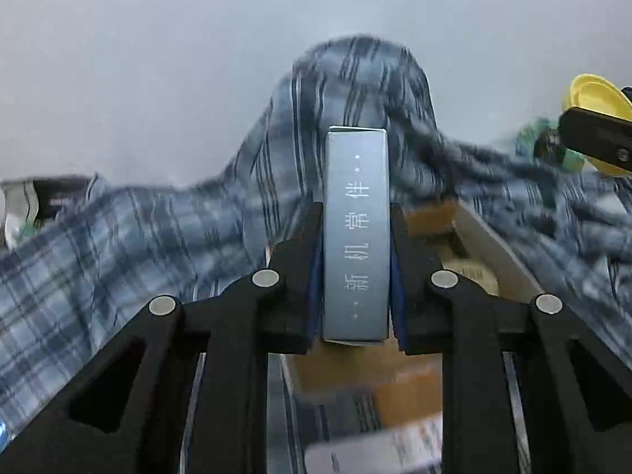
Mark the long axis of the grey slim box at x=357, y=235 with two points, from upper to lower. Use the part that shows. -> x=358, y=127 and x=355, y=342
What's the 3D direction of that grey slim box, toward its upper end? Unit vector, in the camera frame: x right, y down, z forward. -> x=0.06, y=-0.97, z=0.23
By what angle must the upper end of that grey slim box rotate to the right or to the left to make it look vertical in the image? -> Turn it left by 1°
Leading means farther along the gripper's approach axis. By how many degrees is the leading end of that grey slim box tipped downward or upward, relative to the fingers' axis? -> Up by 42°
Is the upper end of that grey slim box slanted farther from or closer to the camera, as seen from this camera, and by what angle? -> Farther by 16°
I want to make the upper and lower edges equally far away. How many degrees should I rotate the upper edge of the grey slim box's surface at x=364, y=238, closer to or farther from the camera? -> Turn it closer to the camera by 13°
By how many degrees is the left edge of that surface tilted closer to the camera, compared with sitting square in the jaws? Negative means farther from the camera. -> -3
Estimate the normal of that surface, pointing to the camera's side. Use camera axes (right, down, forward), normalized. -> x=-0.15, y=-0.23, z=-0.96
